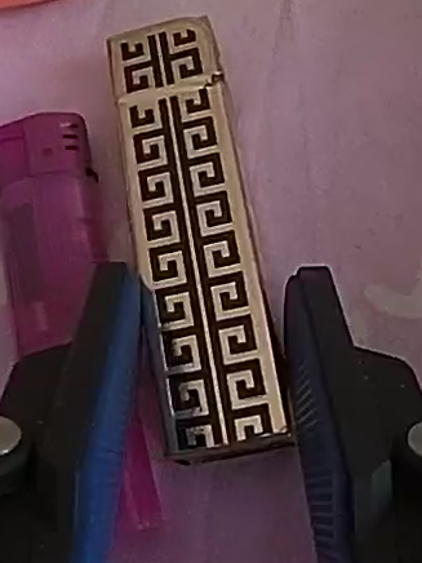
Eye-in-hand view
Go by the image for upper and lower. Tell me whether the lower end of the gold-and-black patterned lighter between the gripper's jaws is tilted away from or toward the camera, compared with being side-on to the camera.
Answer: Toward the camera.
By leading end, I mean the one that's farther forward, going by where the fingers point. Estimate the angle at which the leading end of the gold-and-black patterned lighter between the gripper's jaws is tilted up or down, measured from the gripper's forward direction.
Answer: Up by 42 deg.
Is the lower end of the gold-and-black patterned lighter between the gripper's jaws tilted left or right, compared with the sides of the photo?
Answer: Right.
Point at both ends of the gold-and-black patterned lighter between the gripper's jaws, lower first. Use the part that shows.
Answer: 235,457 and 156,22
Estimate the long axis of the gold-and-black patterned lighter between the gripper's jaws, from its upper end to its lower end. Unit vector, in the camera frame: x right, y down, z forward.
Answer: x=0.17, y=0.93, z=-0.31
